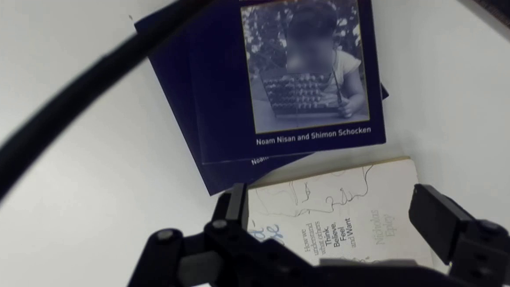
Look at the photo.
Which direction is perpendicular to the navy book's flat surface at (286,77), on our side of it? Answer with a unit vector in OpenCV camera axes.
x=-0.18, y=0.01, z=-0.98
